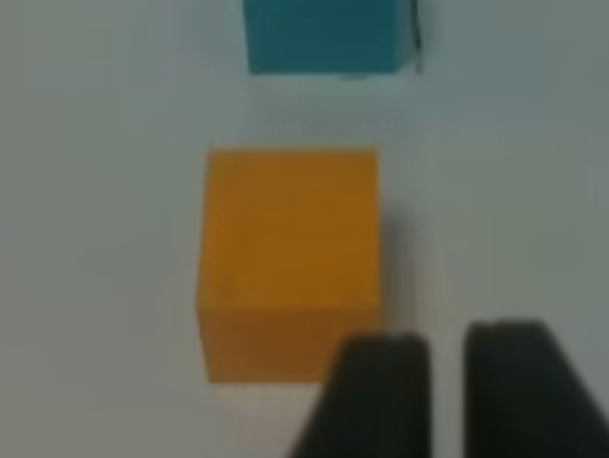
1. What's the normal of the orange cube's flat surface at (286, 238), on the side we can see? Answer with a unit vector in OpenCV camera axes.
x=-0.08, y=-0.47, z=-0.88
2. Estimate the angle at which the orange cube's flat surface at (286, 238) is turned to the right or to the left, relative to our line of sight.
left by 6°
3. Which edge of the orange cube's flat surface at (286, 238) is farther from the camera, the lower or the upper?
upper
